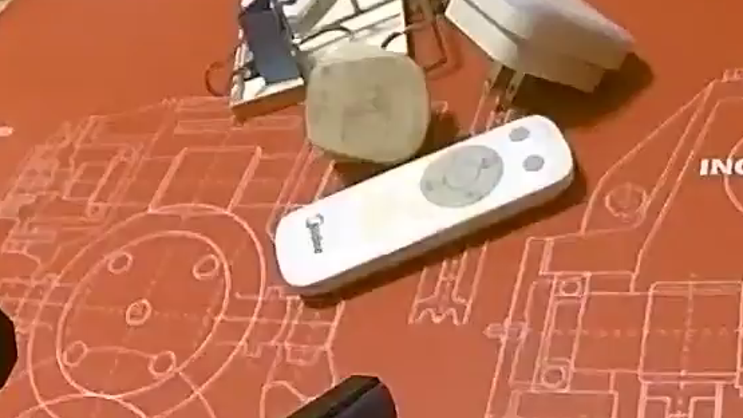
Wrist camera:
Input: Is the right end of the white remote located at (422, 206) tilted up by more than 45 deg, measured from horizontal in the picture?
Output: No.
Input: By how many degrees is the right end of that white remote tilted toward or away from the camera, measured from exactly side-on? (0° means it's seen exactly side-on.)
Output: Toward by 2 deg.
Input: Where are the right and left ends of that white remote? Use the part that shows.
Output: (568, 145) and (277, 268)
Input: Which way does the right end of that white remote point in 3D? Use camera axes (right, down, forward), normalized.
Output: (0.92, -0.38, -0.08)
